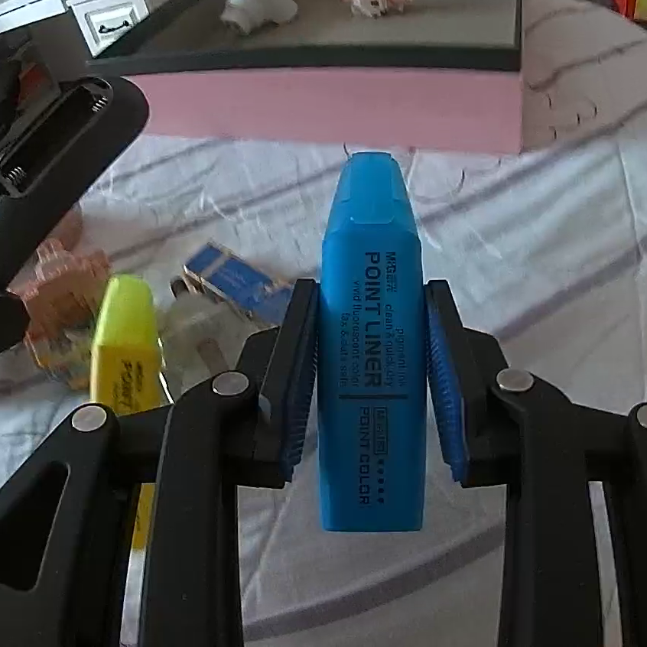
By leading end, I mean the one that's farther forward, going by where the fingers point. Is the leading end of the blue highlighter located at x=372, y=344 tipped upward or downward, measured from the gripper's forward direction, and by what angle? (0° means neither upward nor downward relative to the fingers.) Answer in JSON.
{"direction": "up", "degrees": 44}
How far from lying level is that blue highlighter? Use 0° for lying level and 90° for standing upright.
18°
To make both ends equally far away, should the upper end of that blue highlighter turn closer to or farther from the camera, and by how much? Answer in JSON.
{"turn": "closer", "degrees": 12}
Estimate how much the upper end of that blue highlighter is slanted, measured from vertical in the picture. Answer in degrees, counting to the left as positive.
0
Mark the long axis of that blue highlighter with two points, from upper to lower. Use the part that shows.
x=373, y=151 and x=371, y=533
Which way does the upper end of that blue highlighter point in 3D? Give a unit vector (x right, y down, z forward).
(0.04, -0.97, 0.22)
